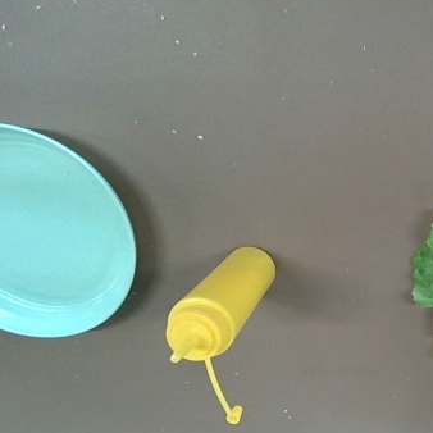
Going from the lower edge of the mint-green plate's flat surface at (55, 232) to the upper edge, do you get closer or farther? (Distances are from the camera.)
Closer.

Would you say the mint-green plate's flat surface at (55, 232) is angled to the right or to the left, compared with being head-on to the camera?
To the left.

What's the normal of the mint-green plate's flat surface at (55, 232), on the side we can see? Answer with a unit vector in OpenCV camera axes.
(-0.34, 0.25, -0.90)

